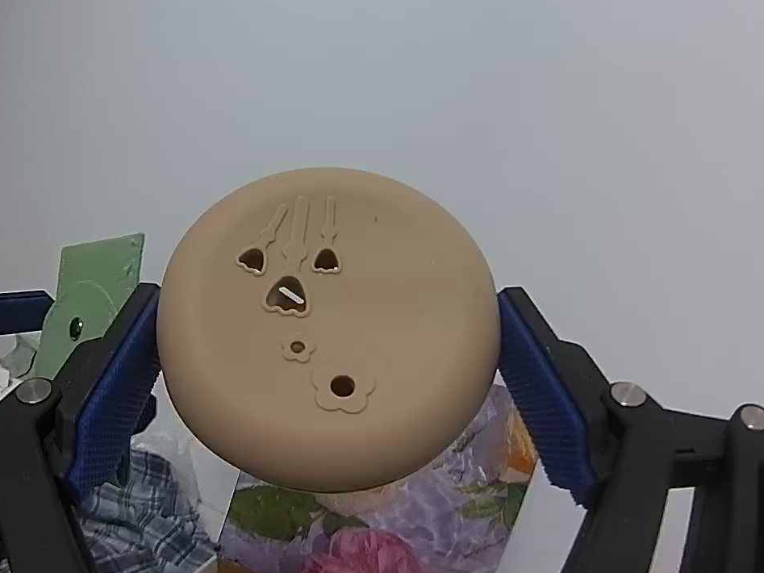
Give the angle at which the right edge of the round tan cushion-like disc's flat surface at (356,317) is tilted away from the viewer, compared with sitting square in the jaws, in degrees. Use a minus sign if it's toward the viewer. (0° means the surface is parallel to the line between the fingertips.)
0
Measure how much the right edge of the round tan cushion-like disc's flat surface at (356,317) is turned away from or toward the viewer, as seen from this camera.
4 degrees away.
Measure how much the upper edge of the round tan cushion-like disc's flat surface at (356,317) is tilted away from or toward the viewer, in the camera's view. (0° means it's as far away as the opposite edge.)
21 degrees away.
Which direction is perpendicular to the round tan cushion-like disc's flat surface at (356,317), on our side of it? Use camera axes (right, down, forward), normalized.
(0.11, -0.41, -0.90)
